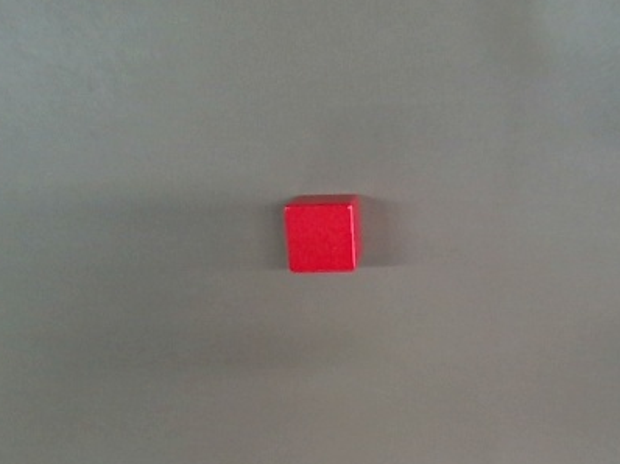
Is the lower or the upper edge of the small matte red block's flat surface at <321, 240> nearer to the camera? The upper edge.
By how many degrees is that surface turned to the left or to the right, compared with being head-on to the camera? To the left by 9 degrees.
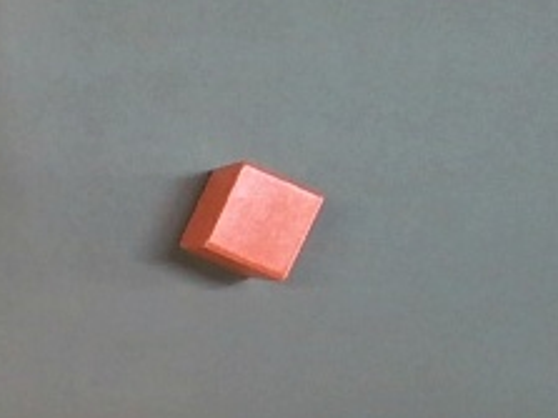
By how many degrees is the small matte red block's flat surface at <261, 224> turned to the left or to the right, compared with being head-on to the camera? To the right by 21 degrees.
